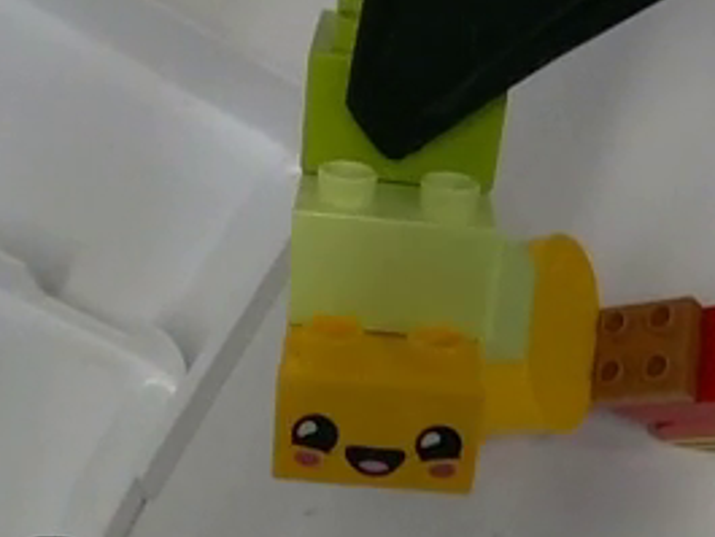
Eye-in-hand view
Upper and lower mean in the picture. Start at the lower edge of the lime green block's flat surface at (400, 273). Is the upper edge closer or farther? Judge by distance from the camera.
closer
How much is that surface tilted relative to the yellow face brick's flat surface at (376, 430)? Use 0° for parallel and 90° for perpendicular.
8°
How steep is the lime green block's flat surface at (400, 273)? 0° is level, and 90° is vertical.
33°
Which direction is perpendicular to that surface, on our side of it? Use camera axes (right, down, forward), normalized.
(-0.03, 0.17, -0.99)
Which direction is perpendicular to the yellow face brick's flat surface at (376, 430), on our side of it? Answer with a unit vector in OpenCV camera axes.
(-0.07, 0.30, -0.95)
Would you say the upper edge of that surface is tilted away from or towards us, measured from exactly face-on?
towards us
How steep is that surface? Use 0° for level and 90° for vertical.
41°
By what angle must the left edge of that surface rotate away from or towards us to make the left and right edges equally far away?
turn it towards us by 3°
